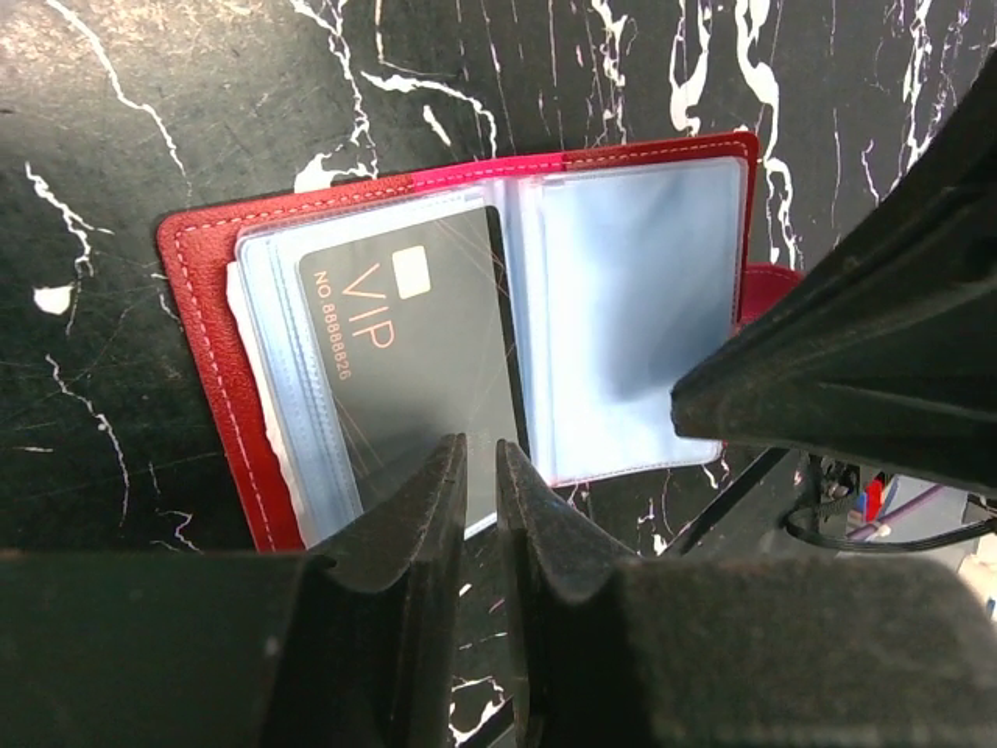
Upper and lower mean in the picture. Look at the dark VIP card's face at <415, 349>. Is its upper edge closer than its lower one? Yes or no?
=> yes
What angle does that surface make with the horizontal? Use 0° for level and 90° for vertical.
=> 2°
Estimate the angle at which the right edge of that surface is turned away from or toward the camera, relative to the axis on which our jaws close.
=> away from the camera by 37°
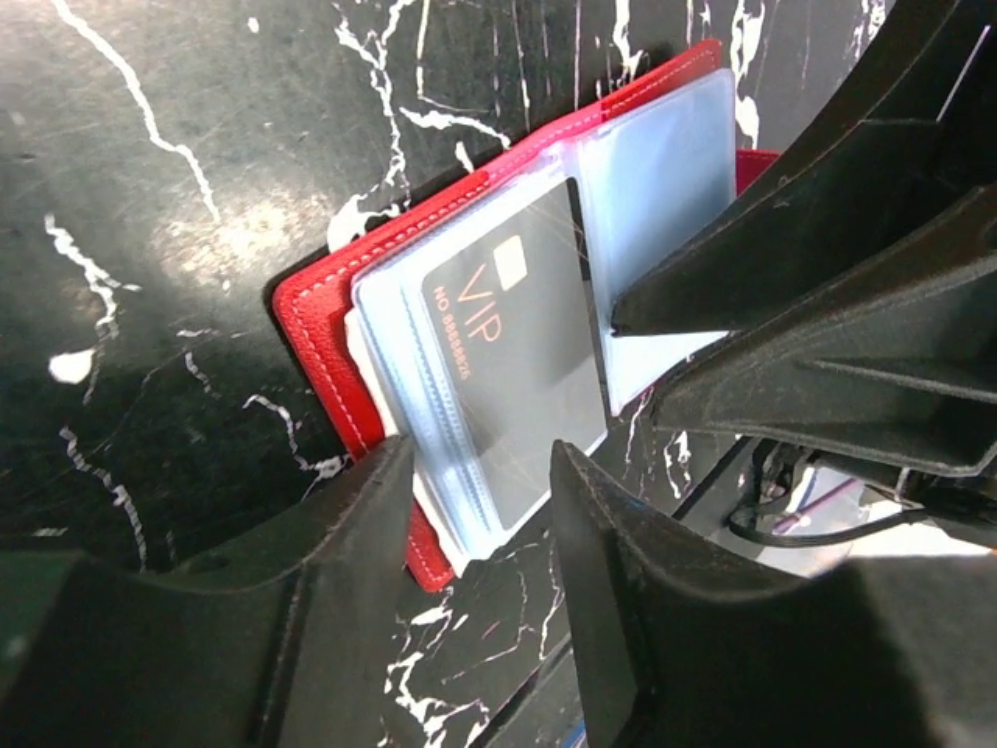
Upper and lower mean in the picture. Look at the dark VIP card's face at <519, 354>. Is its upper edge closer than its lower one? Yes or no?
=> yes
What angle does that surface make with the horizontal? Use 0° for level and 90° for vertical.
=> 2°
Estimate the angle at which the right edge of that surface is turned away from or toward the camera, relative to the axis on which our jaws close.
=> away from the camera by 43°
